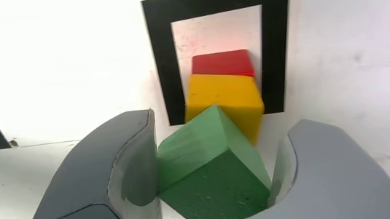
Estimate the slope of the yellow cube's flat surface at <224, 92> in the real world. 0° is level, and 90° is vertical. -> 89 degrees
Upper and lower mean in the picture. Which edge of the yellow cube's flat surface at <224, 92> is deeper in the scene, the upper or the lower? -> The upper edge
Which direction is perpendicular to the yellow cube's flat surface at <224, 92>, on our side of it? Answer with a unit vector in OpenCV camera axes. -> (0.04, -0.87, -0.50)
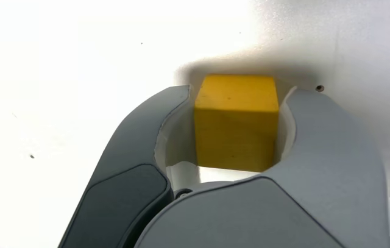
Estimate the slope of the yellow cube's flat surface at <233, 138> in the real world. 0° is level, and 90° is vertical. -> 9 degrees
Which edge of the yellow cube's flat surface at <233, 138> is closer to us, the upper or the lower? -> The upper edge
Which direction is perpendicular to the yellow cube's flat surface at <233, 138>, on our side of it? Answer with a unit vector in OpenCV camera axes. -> (-0.19, 0.45, -0.88)
